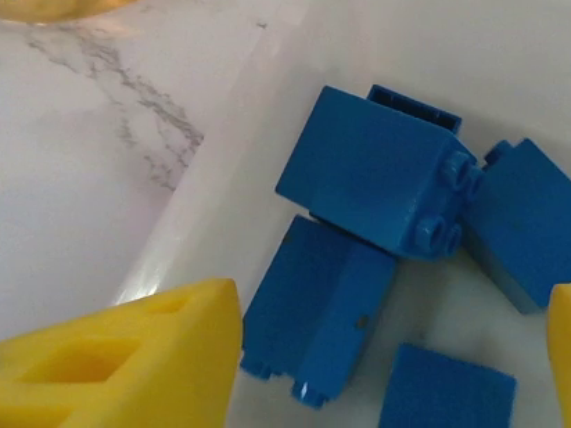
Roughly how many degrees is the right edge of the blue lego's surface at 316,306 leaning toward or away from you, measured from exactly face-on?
toward by 11 degrees
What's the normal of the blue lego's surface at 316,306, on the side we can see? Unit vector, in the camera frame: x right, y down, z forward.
x=-0.25, y=-0.20, z=-0.95
